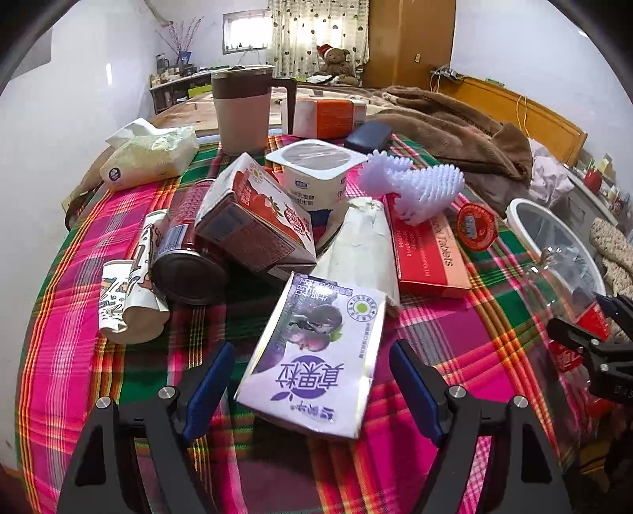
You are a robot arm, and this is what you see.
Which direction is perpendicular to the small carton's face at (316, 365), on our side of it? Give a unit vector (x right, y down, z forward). [-0.05, -0.75, -0.66]
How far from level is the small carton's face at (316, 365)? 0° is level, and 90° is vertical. 7°.
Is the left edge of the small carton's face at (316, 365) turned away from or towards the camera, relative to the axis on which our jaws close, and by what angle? 4° away.
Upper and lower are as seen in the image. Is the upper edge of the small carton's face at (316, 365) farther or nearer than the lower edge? Farther.
